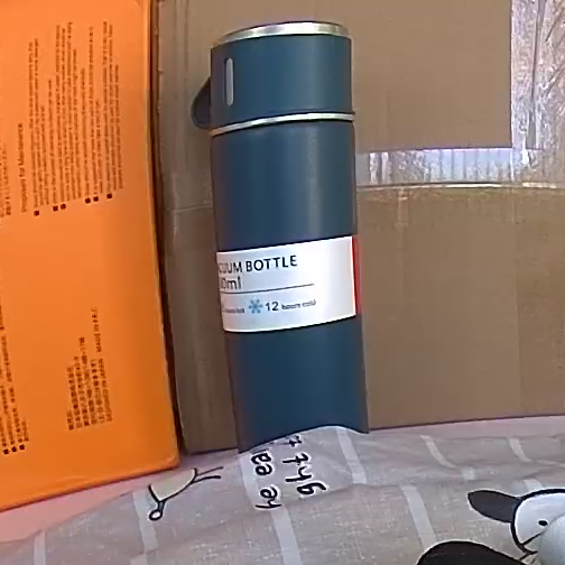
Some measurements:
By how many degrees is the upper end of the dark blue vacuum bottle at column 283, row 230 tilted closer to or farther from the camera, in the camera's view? closer by 1°
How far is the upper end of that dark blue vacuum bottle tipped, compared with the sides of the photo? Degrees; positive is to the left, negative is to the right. 2
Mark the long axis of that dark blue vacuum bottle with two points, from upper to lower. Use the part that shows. column 283, row 23 and column 295, row 442
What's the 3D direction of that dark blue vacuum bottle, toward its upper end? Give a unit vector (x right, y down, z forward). (-0.08, -0.99, -0.08)
